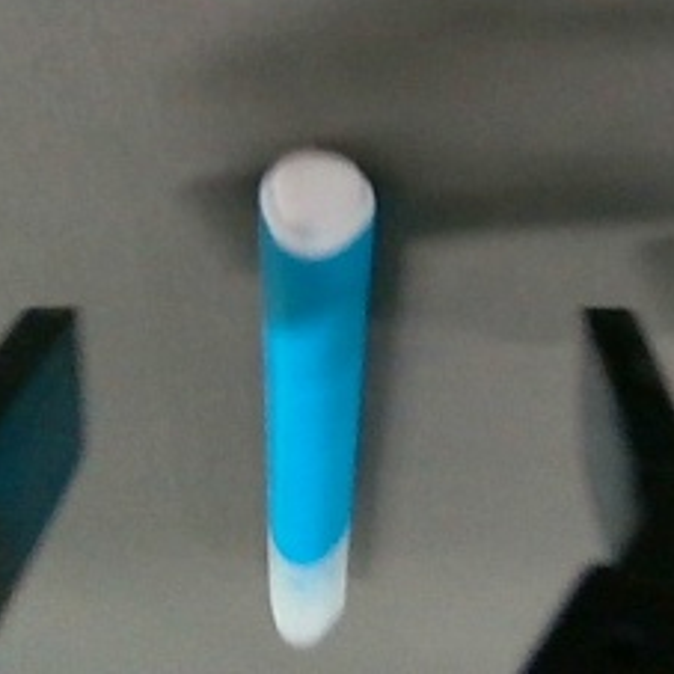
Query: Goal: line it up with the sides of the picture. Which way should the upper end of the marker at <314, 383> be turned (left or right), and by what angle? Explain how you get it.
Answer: Ends: upper <319, 149>; lower <309, 648>
Result: Turn it left by 1°
